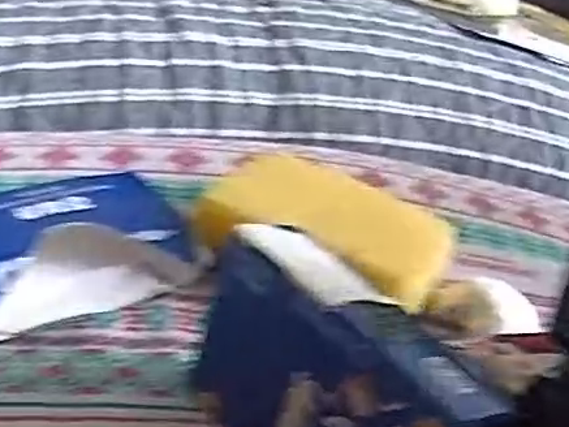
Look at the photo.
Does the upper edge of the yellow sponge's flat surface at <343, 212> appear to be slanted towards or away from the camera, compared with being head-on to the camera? Away
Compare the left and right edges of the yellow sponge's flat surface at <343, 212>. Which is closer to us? Left
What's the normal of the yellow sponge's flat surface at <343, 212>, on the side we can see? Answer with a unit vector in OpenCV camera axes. (0.18, -0.81, -0.55)
